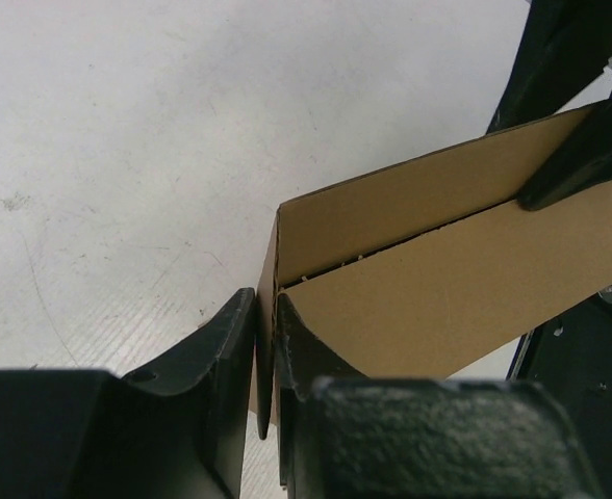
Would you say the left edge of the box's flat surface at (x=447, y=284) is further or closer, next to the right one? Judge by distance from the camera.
closer
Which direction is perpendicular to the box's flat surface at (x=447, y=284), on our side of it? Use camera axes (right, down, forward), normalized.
(0.31, -0.14, -0.94)
